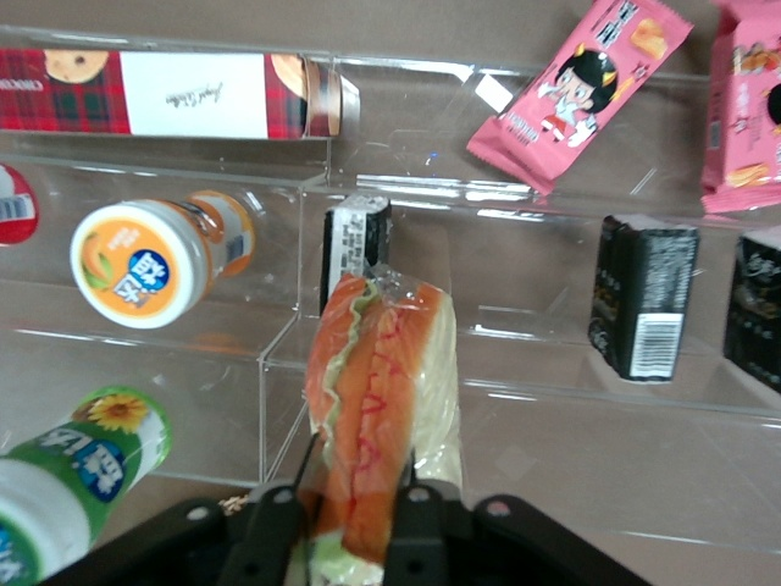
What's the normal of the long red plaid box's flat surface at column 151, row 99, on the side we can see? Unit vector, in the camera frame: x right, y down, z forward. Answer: (-0.09, 0.29, -0.95)
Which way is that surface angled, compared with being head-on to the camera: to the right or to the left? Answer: Left.
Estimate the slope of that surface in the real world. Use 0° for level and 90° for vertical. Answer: 3 degrees.
